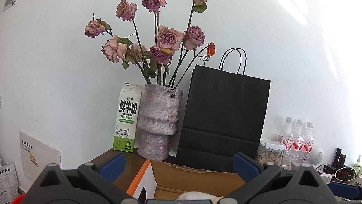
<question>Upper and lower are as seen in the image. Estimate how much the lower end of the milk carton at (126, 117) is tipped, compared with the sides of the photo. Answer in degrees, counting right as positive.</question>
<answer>-6</answer>
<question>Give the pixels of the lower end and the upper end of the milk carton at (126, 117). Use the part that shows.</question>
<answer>(123, 151) and (131, 83)</answer>
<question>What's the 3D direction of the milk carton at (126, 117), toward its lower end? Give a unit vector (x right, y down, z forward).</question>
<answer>(-0.14, 0.99, -0.01)</answer>
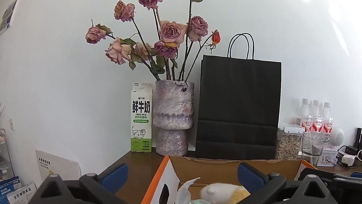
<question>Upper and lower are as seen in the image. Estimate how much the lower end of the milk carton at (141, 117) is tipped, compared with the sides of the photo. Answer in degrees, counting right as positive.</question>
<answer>0</answer>
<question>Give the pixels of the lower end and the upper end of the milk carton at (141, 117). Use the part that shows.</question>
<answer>(141, 152) and (142, 82)</answer>
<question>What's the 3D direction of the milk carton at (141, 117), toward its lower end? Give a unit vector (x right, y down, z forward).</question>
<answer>(-0.04, 1.00, 0.02)</answer>
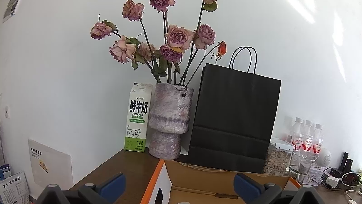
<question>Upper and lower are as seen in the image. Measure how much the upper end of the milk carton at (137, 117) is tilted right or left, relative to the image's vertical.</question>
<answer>Right by 6°.</answer>
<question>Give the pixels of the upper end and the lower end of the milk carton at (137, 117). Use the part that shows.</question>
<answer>(141, 83) and (134, 151)</answer>
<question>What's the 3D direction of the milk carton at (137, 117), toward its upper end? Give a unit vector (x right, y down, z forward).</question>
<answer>(0.14, -0.99, -0.01)</answer>
